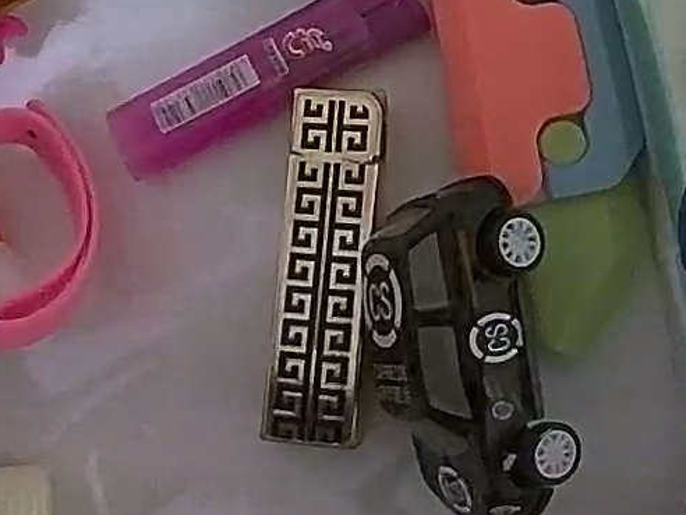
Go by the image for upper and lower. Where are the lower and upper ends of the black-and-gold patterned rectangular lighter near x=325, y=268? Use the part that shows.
x=306, y=445 and x=344, y=89

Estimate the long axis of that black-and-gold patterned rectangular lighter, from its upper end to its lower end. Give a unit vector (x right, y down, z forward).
[-0.10, 0.99, -0.06]

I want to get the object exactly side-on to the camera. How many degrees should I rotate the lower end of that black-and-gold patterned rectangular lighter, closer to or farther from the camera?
Turn it 3 deg farther from the camera.

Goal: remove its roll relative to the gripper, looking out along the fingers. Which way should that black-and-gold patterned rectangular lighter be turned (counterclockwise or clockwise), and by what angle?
Turn it 8 deg counterclockwise.

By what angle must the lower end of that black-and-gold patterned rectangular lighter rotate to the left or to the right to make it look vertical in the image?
Turn it 6 deg to the right.

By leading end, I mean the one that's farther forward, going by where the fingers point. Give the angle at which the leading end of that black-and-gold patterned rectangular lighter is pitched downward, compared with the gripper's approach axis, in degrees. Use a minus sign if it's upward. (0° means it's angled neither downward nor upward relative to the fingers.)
-49

